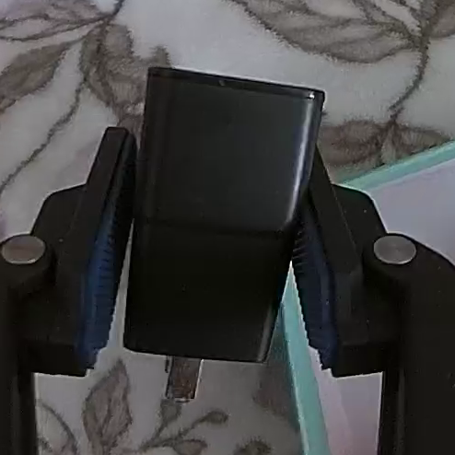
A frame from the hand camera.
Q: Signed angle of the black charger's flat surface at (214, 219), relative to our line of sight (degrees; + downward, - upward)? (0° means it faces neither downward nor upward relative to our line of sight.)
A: 20
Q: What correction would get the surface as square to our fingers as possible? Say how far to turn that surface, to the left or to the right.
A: turn it to the right by 5°
